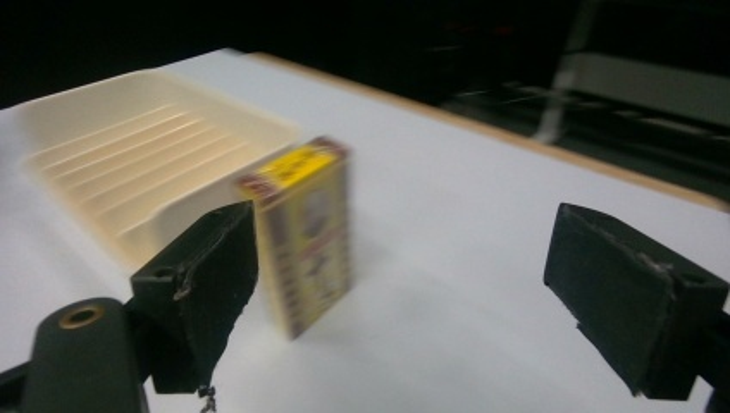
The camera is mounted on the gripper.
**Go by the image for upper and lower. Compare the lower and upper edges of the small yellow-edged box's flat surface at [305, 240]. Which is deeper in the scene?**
Lower

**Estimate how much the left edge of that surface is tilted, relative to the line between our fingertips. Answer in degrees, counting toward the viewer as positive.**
48

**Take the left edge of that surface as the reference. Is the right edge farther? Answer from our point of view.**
Yes

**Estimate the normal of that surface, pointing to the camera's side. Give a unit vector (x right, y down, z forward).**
(0.74, 0.45, -0.50)

